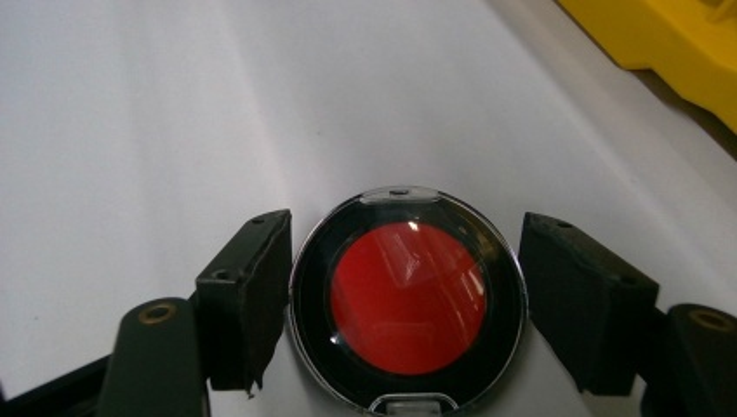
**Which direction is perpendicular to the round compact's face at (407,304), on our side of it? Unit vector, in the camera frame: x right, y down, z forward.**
(-0.08, -0.35, -0.93)

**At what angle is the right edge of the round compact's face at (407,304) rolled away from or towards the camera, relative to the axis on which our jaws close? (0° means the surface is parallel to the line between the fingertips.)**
Towards by 5 degrees.

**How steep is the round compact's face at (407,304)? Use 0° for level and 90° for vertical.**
6 degrees.

